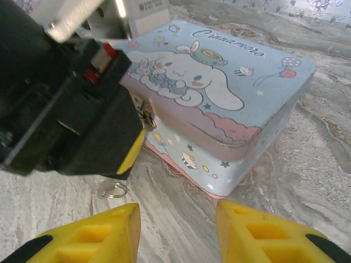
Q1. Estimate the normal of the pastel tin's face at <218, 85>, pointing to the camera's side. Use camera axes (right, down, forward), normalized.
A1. x=-0.06, y=-0.68, z=-0.74

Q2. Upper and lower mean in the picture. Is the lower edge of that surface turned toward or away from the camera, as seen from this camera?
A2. toward

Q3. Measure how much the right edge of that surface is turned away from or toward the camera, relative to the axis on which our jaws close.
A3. 2° toward

